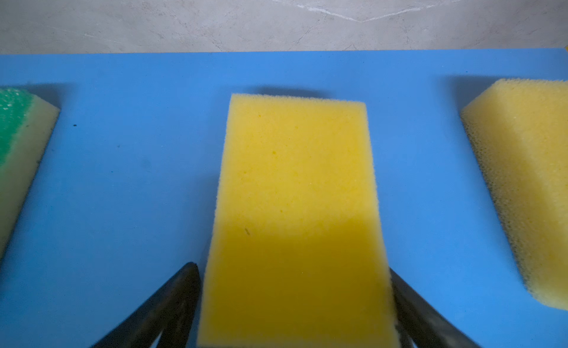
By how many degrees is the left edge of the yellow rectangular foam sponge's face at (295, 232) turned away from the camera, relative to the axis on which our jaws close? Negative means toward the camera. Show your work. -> Normal (right, down, forward): (0.05, -0.34, -0.94)
Line between the fingertips: (1.00, 0.00, 0.01)
Result: -2
